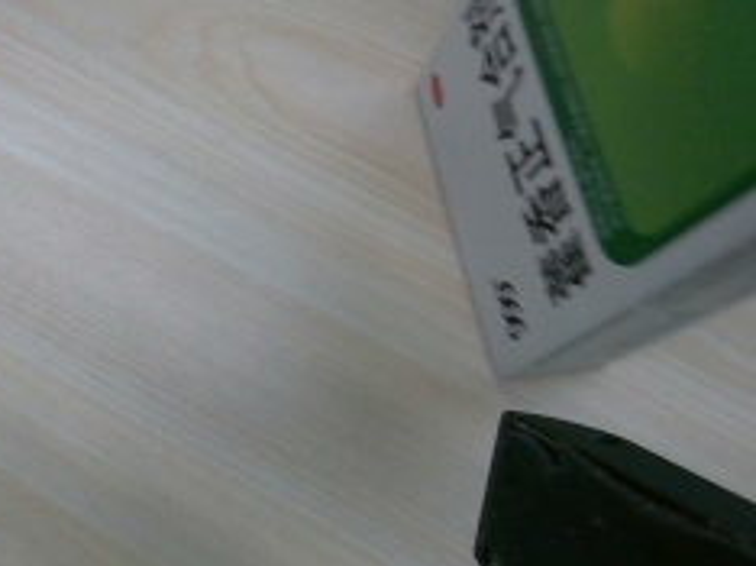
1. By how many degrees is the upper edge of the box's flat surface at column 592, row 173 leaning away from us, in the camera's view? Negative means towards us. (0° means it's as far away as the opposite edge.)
-4
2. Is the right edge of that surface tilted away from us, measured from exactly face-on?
No
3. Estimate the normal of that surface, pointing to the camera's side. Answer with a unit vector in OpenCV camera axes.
(-0.91, 0.09, -0.39)
